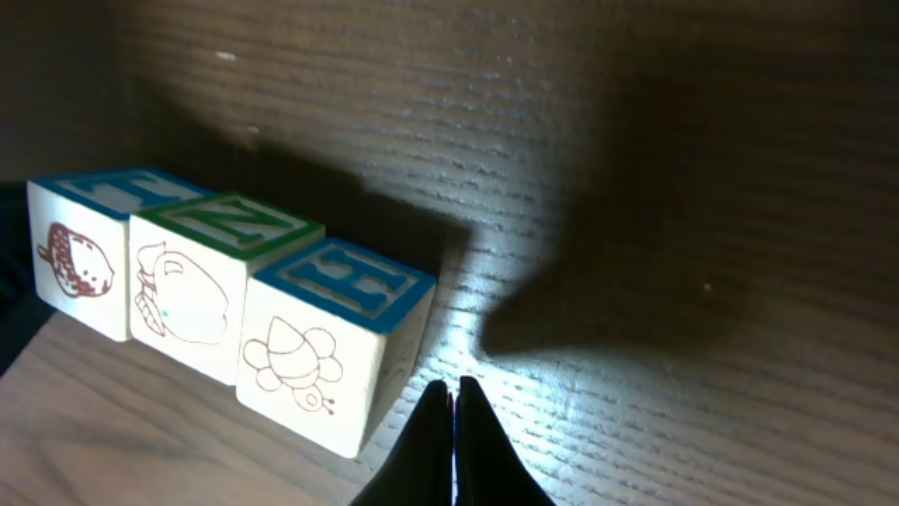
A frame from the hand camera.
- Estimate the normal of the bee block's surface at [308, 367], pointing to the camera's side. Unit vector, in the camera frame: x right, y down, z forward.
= x=-0.29, y=0.26, z=-0.92
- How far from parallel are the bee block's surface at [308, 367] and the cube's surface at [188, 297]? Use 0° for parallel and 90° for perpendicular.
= 0°
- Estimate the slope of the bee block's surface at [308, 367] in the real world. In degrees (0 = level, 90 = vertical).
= 2°
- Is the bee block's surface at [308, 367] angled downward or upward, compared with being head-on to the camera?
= downward
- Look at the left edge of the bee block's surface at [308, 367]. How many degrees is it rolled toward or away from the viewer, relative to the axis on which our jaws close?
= away from the viewer by 17°
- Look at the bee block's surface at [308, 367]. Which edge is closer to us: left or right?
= the right edge
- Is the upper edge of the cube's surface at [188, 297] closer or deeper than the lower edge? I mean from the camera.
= closer
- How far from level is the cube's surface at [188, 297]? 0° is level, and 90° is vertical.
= 2°
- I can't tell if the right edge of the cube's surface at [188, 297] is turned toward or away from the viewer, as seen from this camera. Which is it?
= toward the viewer
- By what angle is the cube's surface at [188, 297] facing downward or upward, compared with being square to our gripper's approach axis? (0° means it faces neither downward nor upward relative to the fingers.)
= upward by 9°
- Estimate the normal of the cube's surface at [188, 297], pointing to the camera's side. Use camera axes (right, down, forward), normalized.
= x=-0.30, y=0.26, z=-0.92
